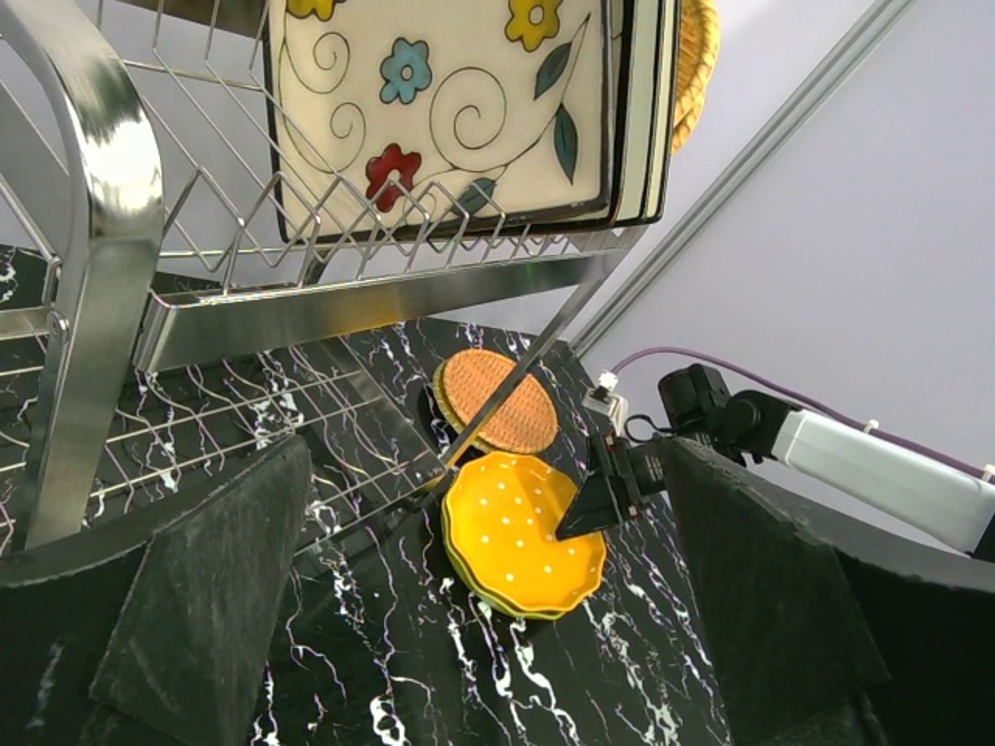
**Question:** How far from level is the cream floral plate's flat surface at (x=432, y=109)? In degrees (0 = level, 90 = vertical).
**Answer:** 79°

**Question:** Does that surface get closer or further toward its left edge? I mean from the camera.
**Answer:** further

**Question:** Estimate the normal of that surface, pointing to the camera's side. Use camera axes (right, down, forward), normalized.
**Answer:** [-0.45, 0.08, -0.89]

